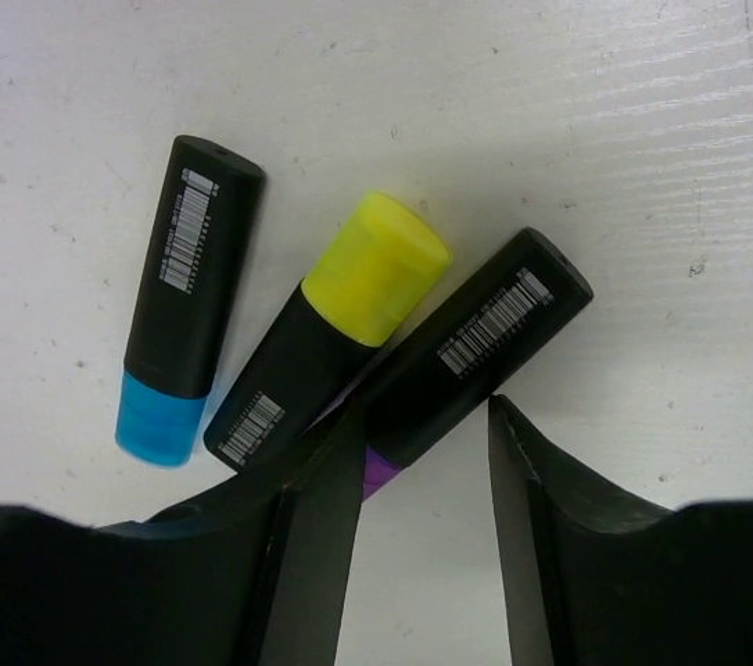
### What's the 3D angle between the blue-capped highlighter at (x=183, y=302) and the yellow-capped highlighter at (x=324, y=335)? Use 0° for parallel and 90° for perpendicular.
16 degrees

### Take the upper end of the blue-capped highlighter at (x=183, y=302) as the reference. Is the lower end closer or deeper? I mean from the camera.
Deeper

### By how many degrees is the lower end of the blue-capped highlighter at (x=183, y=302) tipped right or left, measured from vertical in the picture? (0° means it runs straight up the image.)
12 degrees left

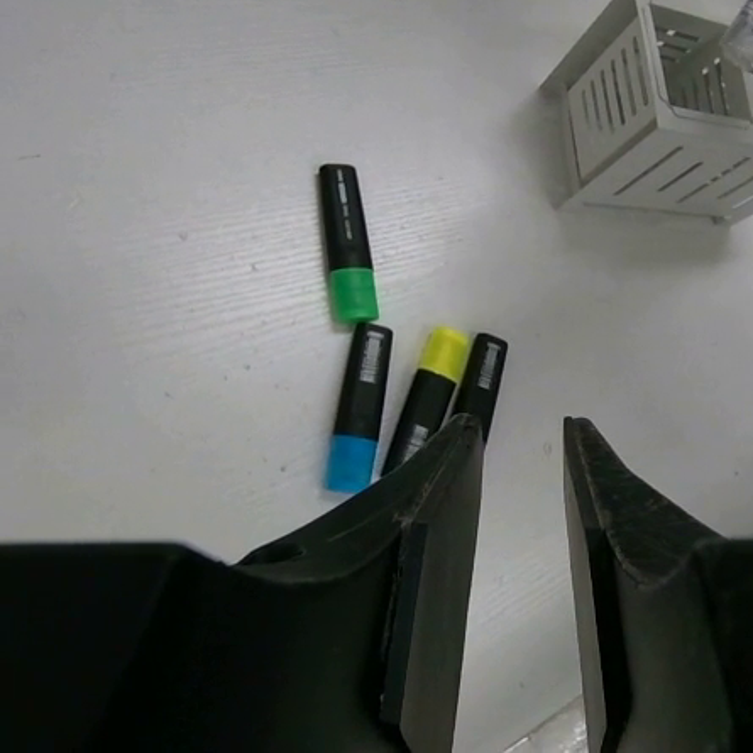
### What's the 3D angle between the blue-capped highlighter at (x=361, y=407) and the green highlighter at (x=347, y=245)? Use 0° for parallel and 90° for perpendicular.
16 degrees

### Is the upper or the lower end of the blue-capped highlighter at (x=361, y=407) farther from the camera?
The upper end

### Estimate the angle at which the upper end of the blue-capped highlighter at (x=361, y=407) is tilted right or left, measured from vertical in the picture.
10 degrees right

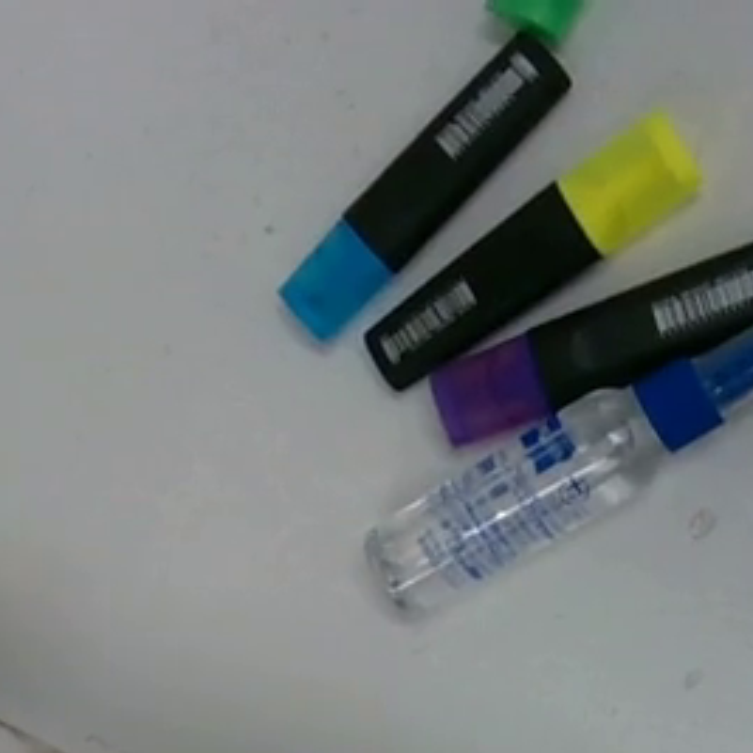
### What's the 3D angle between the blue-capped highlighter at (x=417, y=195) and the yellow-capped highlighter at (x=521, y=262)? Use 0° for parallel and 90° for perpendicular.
13 degrees

